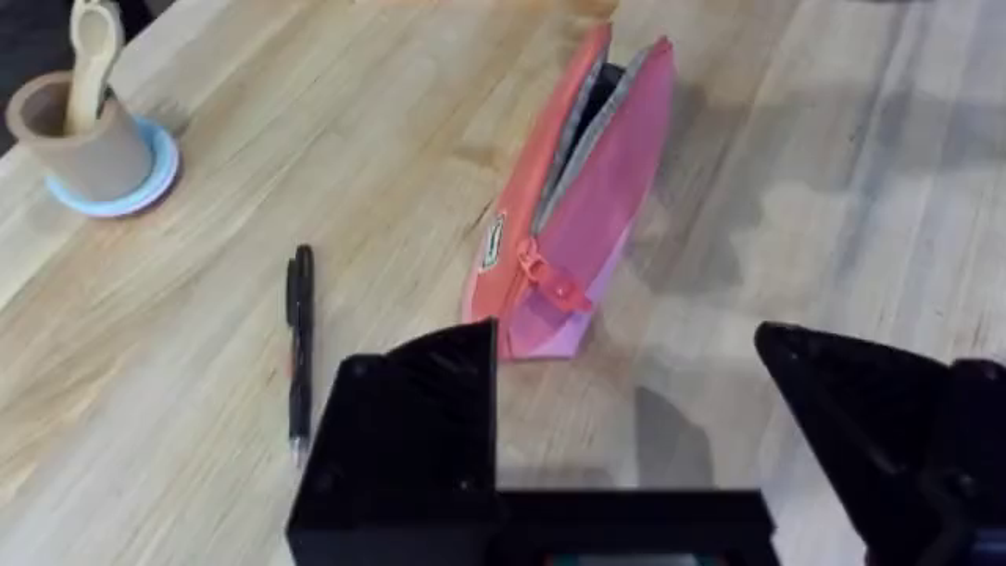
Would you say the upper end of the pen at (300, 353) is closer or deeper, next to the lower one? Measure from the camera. Deeper.
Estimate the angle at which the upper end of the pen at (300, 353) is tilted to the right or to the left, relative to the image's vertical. 0 degrees.
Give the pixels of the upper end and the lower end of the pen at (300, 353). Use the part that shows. (301, 245) and (300, 465)
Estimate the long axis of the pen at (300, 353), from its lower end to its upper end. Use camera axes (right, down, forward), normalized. (-0.13, -0.91, 0.40)
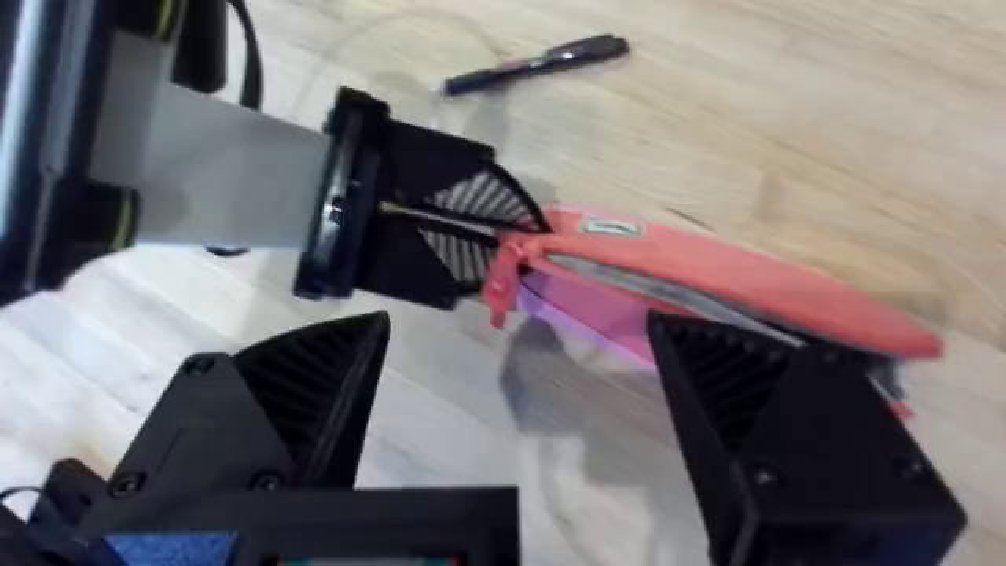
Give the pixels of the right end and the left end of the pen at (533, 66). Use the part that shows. (628, 40) and (442, 90)
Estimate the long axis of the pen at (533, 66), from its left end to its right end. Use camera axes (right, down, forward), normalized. (0.95, -0.18, -0.24)
